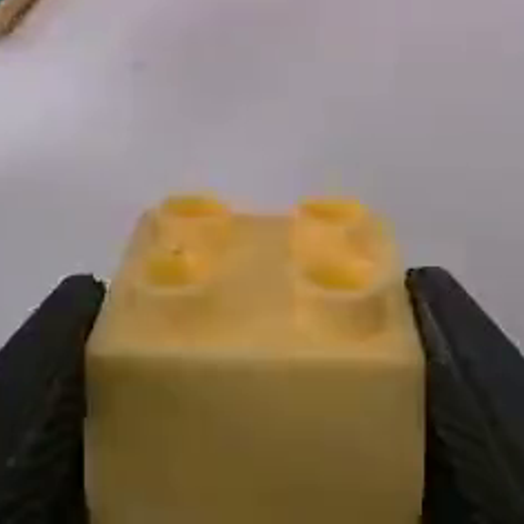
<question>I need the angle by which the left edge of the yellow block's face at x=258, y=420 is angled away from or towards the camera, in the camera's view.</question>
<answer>away by 1 degree</answer>
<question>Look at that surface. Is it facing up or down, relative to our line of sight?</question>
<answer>down</answer>
